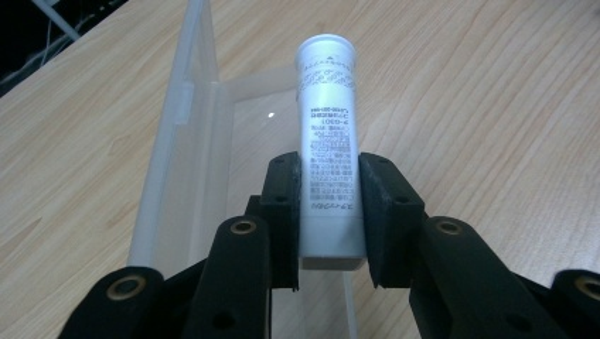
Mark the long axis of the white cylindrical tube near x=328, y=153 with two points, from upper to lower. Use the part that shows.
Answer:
x=322, y=34 and x=333, y=269
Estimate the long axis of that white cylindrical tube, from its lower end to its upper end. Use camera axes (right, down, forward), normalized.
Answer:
(-0.01, -0.92, 0.38)
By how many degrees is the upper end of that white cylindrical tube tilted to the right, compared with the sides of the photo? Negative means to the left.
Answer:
-3
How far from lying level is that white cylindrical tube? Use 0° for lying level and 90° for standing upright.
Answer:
7°
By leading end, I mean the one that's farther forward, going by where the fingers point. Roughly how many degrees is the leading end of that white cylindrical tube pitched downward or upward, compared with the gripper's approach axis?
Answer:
up by 50°
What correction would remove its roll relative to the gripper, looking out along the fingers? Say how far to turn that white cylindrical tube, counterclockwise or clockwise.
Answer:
0°
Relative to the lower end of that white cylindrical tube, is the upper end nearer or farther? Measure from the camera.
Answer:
farther
